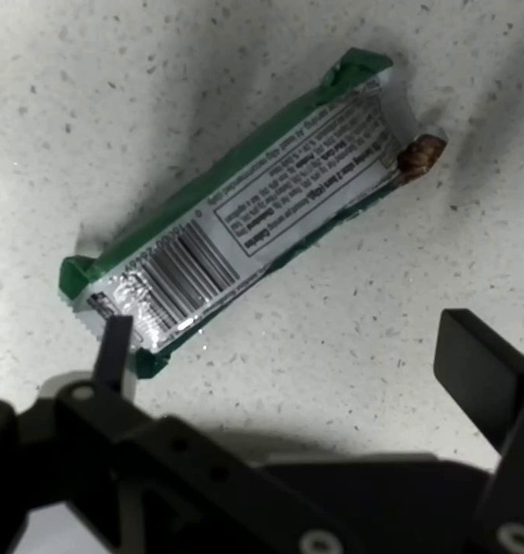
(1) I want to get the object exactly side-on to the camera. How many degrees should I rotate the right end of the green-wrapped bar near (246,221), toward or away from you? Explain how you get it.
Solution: Ends: right (413,89); left (95,340)
Axis, left to right (right, down, forward): x=0.79, y=-0.61, z=-0.04
Result: 0°
